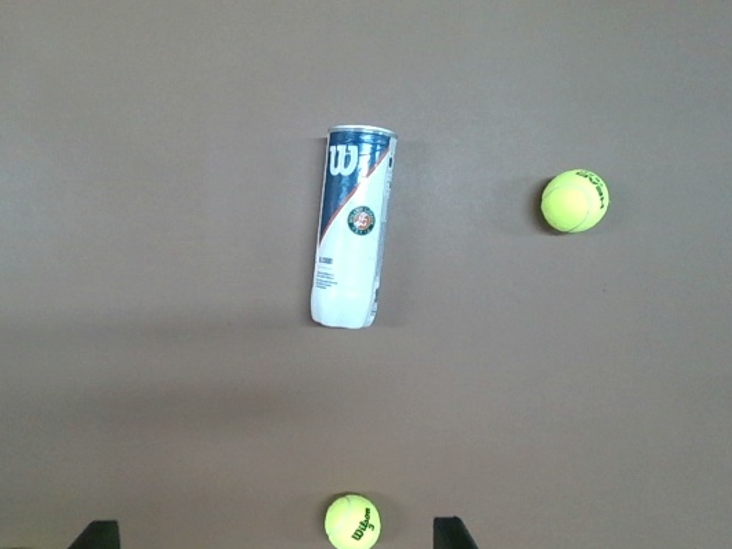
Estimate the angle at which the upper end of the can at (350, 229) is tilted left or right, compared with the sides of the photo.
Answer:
6° right
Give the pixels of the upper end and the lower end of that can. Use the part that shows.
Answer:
(362, 125) and (340, 327)
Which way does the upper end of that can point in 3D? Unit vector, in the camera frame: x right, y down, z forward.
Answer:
(0.11, -0.99, -0.08)
